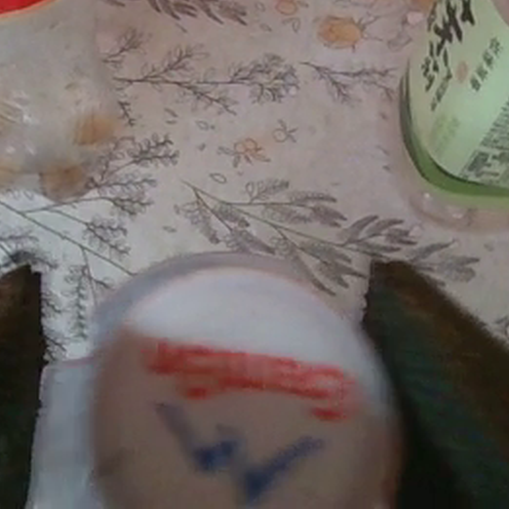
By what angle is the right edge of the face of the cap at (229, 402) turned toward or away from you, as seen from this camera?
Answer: 4 deg away
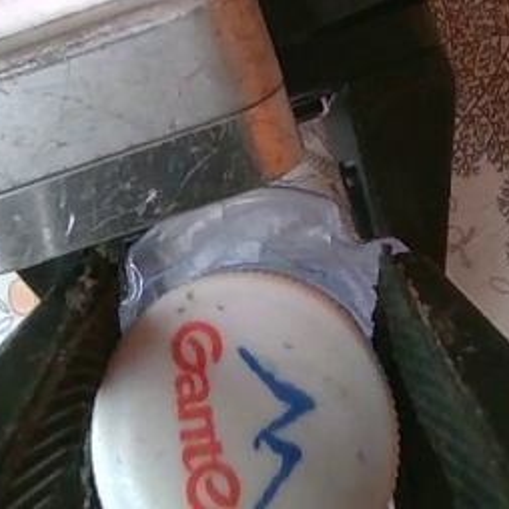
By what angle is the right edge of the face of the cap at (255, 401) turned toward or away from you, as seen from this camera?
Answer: 1 deg toward
